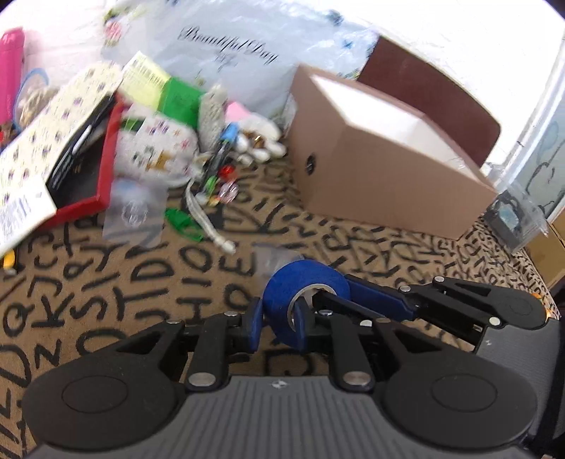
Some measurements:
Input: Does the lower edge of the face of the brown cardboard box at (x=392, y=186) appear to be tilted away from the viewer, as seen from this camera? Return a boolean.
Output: True
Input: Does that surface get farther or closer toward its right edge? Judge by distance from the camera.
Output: Farther.
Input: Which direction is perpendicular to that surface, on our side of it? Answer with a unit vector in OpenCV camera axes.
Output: (0.09, 0.76, -0.64)
